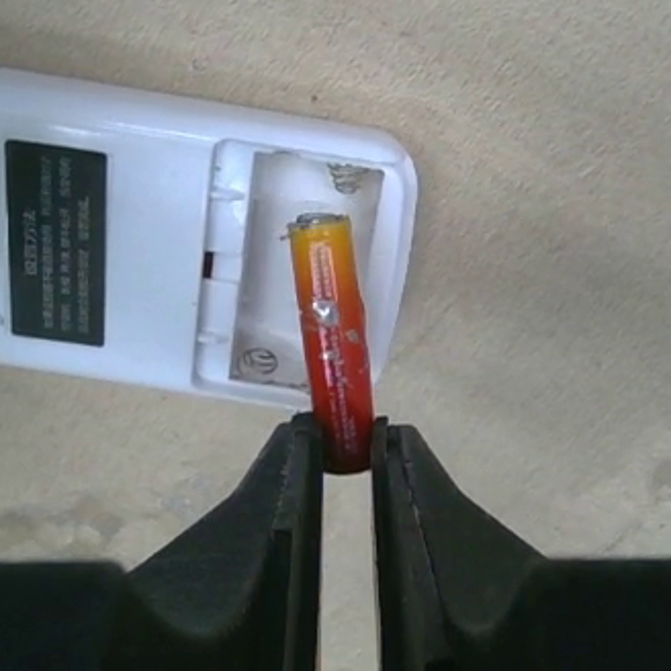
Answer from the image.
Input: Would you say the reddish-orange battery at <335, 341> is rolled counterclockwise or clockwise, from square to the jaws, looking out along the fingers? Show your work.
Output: Ends: upper <317, 213>; lower <354, 472>
Axis, lower to upper (right, down, forward): x=-0.14, y=-0.98, z=-0.17
Fingers: x=0.02, y=-0.77, z=0.64
Result: Counterclockwise.
